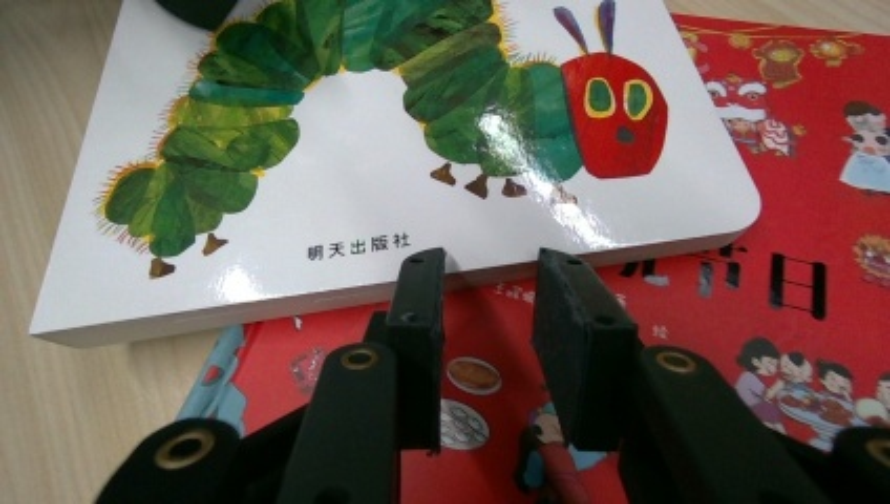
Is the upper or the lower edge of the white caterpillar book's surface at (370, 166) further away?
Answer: Upper.
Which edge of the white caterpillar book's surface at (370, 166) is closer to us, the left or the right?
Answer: Right.
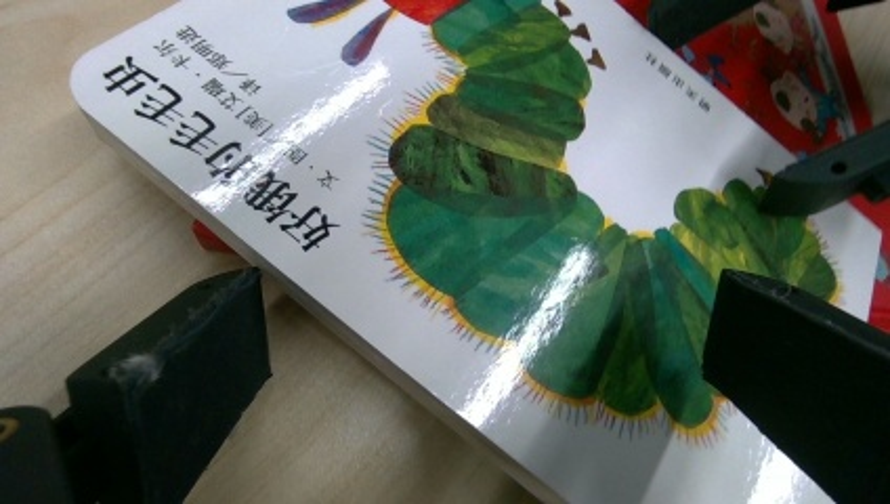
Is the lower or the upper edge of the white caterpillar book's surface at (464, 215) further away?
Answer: Upper.
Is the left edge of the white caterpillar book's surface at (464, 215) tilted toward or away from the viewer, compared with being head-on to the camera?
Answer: Toward.
